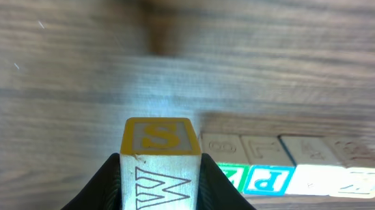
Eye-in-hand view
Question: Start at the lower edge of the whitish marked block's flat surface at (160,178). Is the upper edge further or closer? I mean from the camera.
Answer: closer

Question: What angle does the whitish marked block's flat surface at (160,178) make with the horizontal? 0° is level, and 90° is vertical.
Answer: 15 degrees

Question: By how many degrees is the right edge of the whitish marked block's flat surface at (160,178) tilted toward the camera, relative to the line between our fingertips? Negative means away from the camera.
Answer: -1

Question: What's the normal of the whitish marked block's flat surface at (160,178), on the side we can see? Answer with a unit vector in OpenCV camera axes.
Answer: (0.15, 0.34, -0.93)

